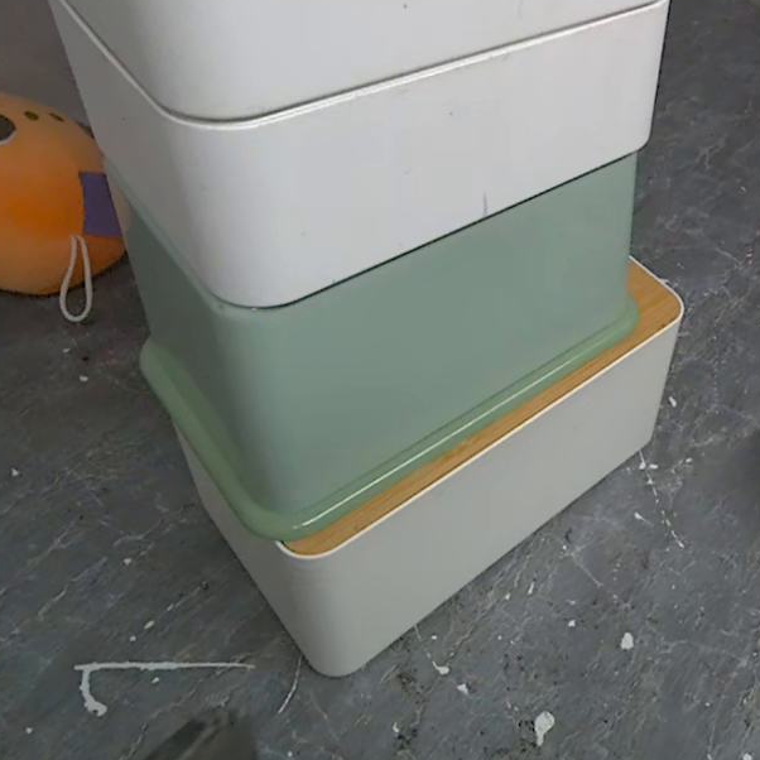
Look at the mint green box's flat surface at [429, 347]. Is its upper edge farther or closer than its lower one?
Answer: closer
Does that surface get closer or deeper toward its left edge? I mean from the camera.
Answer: closer
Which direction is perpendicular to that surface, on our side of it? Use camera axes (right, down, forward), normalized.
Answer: x=0.54, y=0.57, z=-0.61
